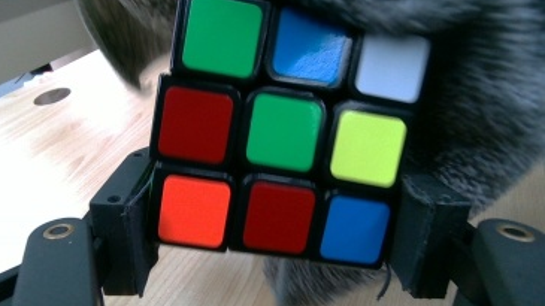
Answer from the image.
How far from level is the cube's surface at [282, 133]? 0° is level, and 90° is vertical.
65 degrees

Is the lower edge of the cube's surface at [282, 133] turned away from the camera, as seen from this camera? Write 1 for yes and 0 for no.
1

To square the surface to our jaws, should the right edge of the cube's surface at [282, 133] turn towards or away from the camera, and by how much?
turn it away from the camera by 2 degrees

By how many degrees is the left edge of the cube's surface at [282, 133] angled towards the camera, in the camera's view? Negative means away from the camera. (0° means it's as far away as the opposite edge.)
7

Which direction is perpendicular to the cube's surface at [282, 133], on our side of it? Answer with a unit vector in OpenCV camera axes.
x=0.10, y=0.20, z=-0.97

